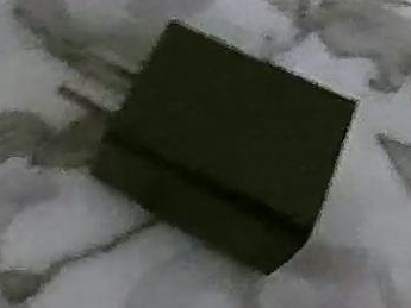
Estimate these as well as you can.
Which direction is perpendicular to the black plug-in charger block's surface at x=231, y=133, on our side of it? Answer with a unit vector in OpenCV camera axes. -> [0.20, -0.41, -0.89]
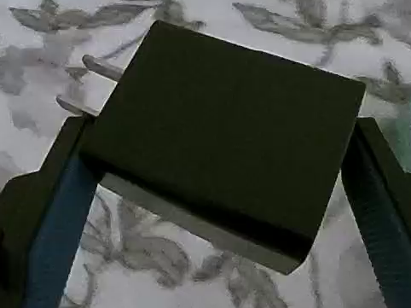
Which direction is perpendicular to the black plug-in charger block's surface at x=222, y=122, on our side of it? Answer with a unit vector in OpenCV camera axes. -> [-0.04, -0.31, -0.95]
